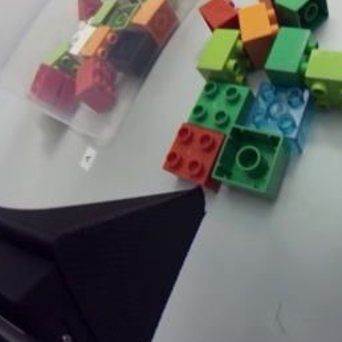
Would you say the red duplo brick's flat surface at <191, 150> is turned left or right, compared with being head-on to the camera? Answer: Left.
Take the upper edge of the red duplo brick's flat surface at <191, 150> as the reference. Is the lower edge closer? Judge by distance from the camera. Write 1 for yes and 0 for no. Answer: 1
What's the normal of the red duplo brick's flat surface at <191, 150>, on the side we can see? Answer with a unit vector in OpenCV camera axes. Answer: (-0.54, -0.28, -0.79)
